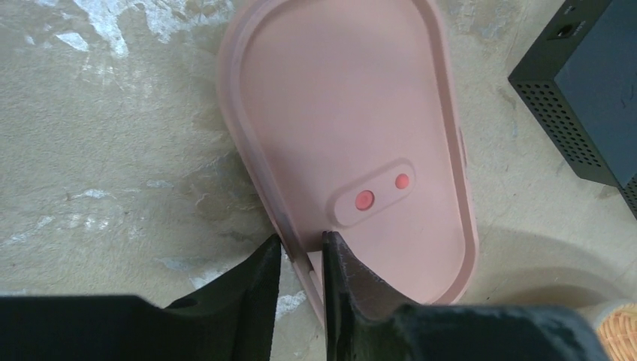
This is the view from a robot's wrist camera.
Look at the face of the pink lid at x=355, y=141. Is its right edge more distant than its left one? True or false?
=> True.
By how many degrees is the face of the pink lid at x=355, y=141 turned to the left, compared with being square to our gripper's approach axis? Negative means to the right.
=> -24
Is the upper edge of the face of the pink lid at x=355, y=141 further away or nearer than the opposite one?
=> Nearer.
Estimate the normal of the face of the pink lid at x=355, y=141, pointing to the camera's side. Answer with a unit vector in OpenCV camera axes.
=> [0.35, 0.25, -0.90]
